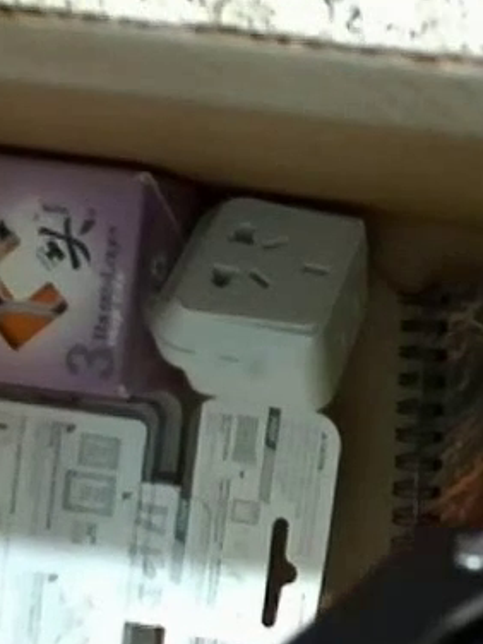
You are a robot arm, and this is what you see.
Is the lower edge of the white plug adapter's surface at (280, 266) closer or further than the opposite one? Closer
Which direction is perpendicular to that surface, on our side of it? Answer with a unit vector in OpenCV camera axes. x=-0.07, y=-0.64, z=-0.77
